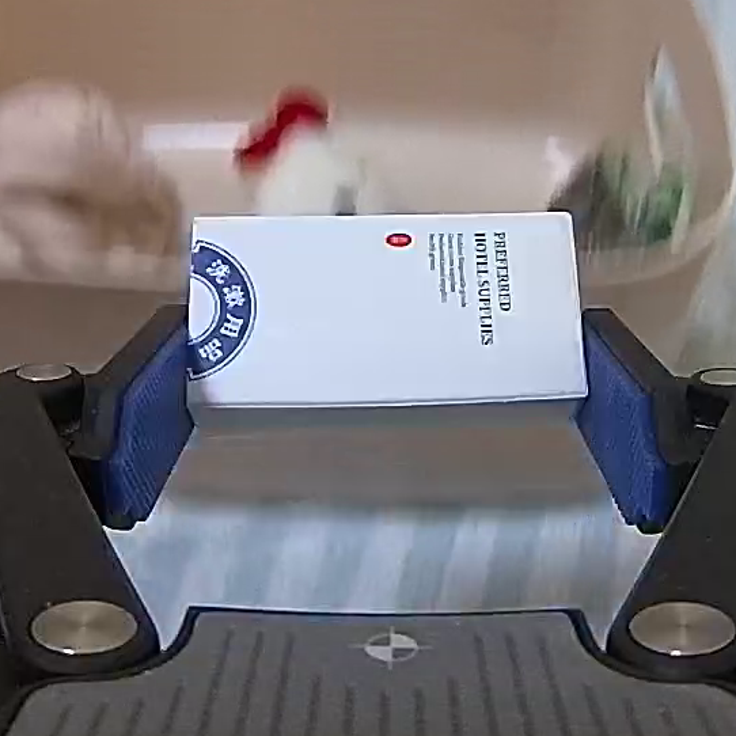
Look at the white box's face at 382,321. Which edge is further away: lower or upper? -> the upper edge
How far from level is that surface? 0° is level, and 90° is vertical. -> 14 deg
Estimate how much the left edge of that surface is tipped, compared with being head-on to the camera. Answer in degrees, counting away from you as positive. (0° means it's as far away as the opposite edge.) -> 1
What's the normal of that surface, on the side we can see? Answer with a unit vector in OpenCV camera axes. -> (-0.02, -0.35, -0.94)
